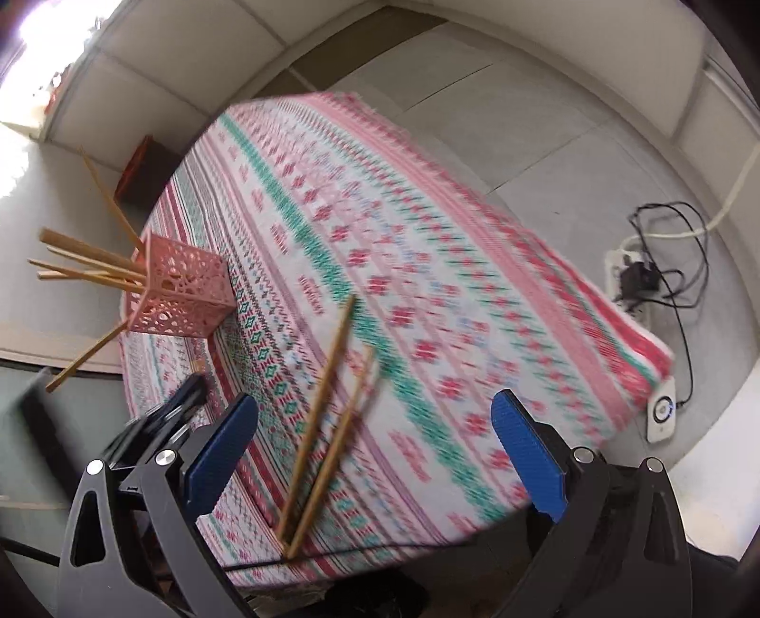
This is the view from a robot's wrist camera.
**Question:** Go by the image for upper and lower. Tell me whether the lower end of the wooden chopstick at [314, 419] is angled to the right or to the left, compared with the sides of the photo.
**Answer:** Left.

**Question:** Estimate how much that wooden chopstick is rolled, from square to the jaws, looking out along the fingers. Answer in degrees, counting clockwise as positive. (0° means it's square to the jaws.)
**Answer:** 19

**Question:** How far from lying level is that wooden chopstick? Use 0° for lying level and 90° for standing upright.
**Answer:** 1°.

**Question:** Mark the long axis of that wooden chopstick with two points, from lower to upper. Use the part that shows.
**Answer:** [278, 541] and [355, 295]

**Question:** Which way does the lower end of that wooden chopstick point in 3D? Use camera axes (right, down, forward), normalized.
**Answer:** (-0.32, 0.95, -0.04)

